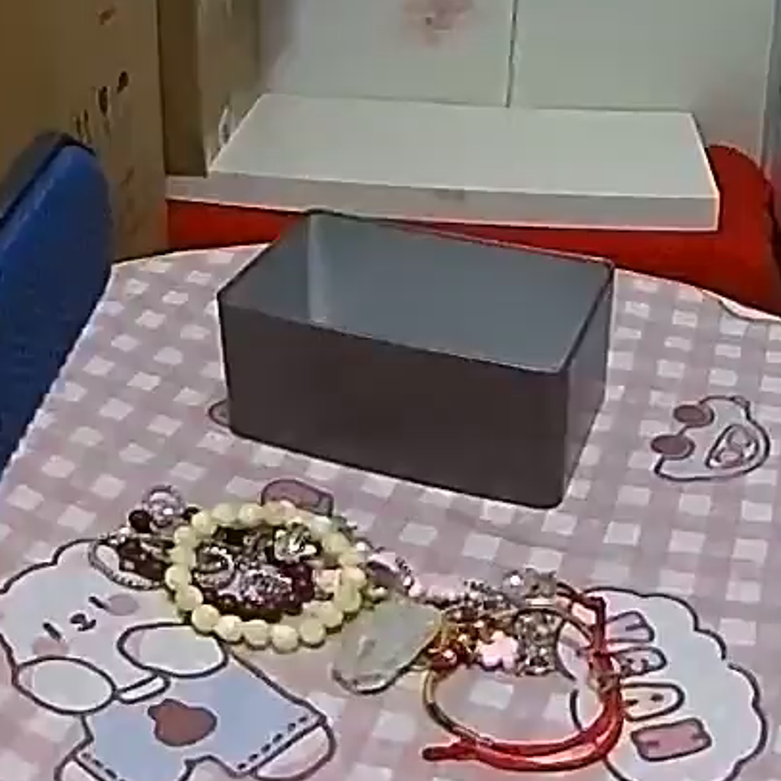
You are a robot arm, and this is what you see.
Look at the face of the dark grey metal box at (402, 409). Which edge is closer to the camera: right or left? Right.
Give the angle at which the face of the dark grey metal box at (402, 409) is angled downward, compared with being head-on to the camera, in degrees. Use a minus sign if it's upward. 36
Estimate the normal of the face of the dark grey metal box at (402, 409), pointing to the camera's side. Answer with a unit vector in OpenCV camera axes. [-0.35, 0.53, -0.77]
